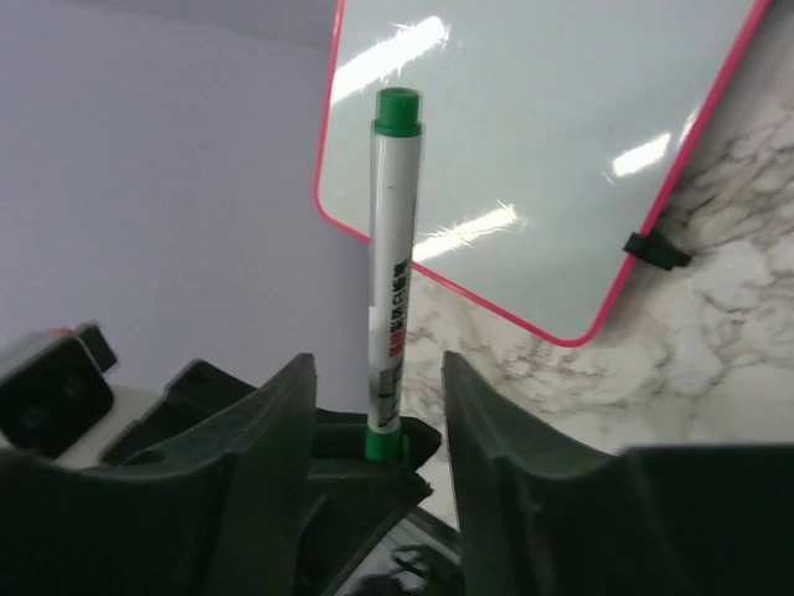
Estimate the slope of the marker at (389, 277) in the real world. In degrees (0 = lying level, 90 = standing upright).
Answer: 11°
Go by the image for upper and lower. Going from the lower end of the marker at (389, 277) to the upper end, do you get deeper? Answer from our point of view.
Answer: no
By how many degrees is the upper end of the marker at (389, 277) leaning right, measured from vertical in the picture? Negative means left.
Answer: 2
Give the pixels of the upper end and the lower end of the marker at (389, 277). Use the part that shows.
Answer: (396, 88) and (382, 461)
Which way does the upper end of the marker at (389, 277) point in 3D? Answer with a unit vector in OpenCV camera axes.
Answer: x=0.04, y=-0.81, z=-0.58
